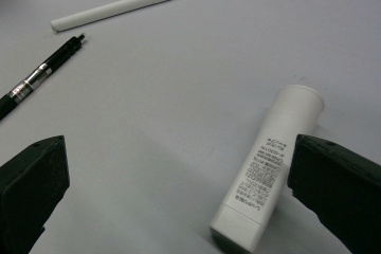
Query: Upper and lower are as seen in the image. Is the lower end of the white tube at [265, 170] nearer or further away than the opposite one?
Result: nearer
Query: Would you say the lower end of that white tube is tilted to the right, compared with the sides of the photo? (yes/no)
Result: no
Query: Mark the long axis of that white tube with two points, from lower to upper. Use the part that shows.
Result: [227, 253] and [303, 85]
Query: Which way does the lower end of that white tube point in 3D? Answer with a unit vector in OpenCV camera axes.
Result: [-0.48, 0.76, -0.43]
